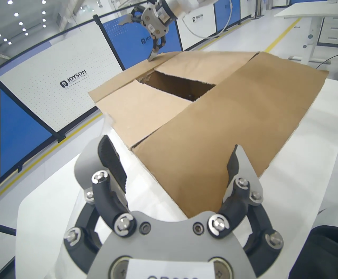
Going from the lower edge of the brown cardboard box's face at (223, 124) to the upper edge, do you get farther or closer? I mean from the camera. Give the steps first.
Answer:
Normal (right, down, forward): (-0.16, -0.57, -0.80)
Result: Farther
